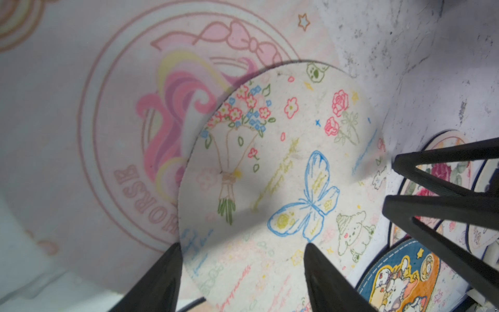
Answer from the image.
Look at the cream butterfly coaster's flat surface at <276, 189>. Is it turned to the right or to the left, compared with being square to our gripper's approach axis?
to the right
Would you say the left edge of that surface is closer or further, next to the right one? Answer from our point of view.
closer
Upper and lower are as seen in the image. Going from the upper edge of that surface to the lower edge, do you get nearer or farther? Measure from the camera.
farther
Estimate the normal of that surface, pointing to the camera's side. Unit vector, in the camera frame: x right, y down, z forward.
(0.41, 0.19, -0.89)
